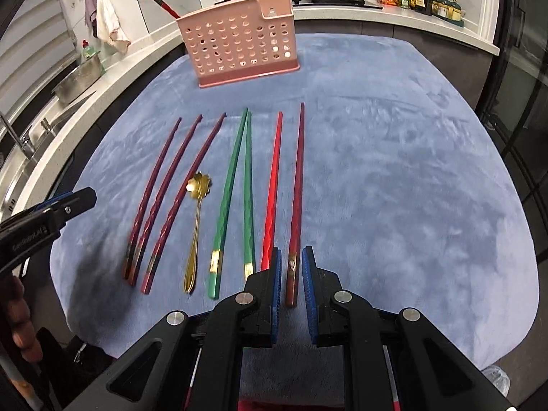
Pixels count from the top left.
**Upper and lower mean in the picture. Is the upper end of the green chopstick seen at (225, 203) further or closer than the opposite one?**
Further.

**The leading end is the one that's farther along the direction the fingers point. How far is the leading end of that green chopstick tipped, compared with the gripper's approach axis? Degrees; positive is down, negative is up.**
-41

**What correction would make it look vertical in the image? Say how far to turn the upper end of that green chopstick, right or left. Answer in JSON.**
{"turn": "left", "degrees": 10}

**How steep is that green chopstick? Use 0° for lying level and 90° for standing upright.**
1°.

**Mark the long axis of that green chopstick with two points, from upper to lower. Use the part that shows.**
(246, 108) and (212, 298)

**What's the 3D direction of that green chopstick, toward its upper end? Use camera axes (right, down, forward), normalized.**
[0.04, -0.84, 0.53]

